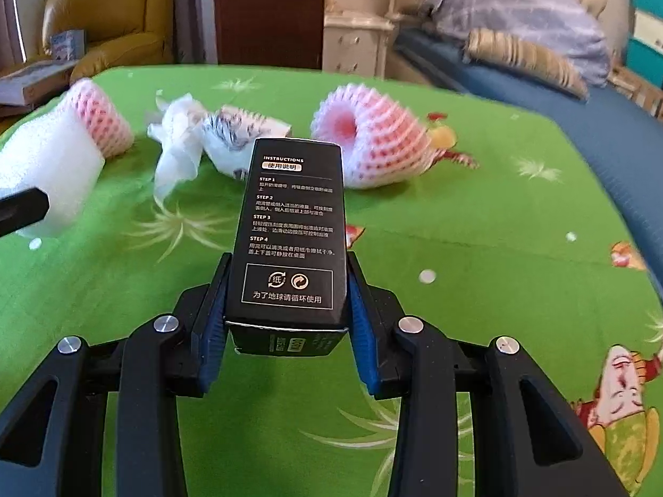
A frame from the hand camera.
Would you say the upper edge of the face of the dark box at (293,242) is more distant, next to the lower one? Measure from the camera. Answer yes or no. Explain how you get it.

Normal (right, down, forward): [0.16, -0.50, -0.85]
Result: Yes

